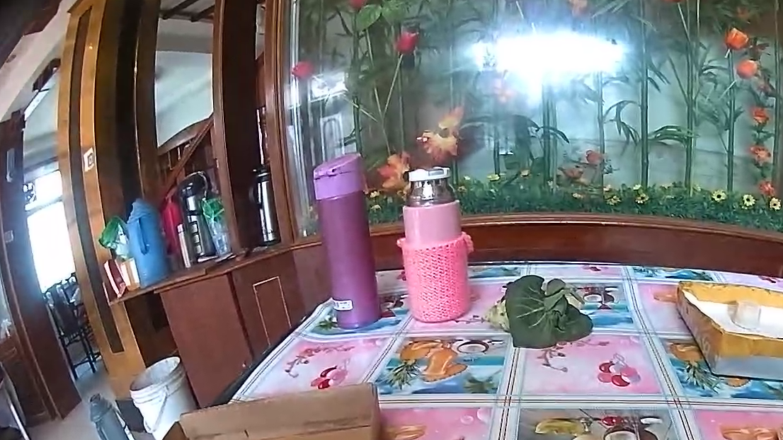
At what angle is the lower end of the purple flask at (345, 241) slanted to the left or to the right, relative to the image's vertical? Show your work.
Ends: lower (364, 325); upper (331, 158)
Result: to the right by 11°

